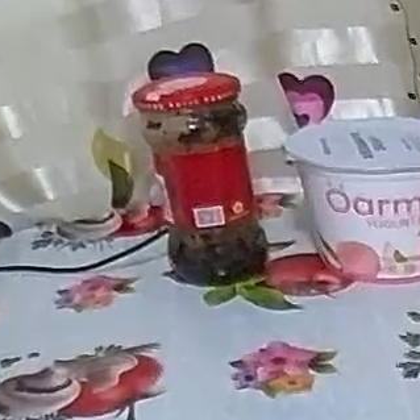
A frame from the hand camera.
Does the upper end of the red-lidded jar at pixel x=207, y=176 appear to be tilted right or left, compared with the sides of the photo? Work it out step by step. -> Ends: upper x=187, y=73; lower x=226, y=281
Result: left
